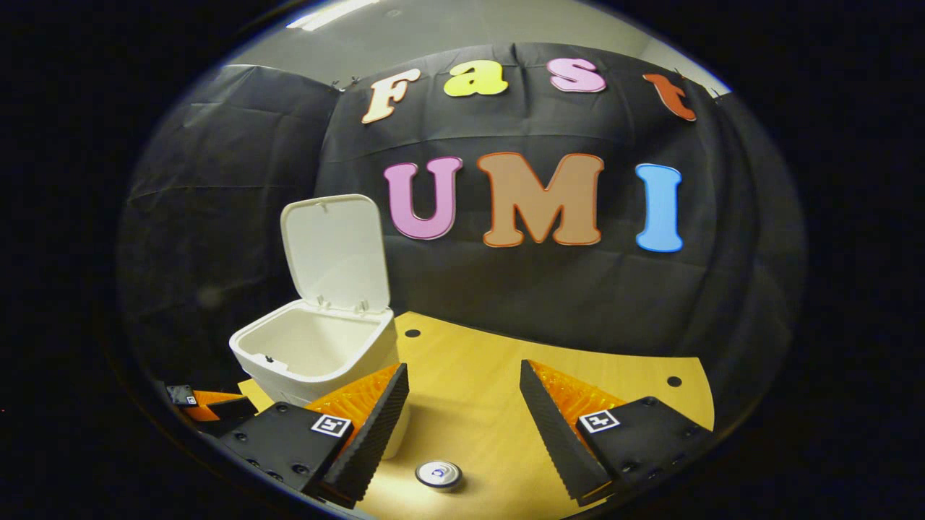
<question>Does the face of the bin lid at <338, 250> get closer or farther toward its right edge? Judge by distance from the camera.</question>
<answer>closer</answer>
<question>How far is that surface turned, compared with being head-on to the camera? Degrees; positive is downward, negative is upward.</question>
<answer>21</answer>
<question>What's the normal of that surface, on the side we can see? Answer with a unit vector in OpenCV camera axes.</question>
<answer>[-0.12, 0.33, -0.94]</answer>
